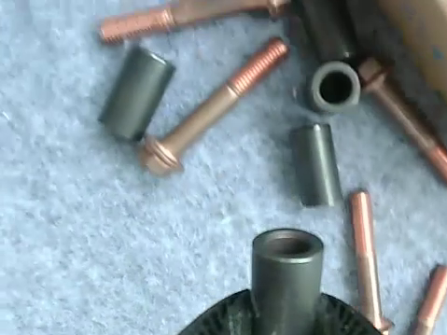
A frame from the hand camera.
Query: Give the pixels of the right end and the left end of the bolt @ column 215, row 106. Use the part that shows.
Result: column 284, row 42 and column 147, row 169
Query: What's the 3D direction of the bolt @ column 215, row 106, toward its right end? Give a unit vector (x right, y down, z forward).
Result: x=0.73, y=-0.68, z=-0.10
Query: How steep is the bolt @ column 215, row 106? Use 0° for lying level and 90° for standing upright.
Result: 4 deg.
